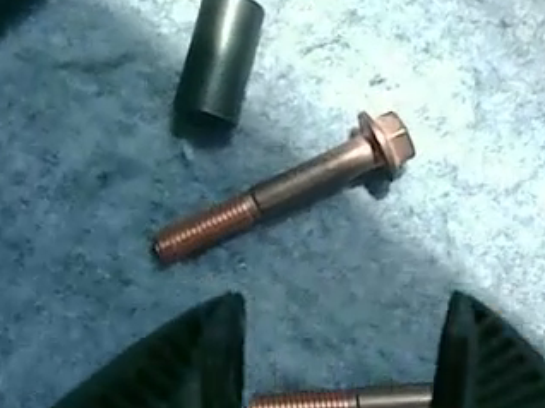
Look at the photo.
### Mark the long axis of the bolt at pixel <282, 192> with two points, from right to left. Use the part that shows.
<406, 130> and <155, 255>

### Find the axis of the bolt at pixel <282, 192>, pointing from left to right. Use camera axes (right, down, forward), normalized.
x=0.90, y=-0.45, z=0.01

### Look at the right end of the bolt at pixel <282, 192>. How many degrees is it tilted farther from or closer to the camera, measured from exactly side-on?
Farther by 2°.

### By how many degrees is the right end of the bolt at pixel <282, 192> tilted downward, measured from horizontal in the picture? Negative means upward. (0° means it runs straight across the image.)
-26

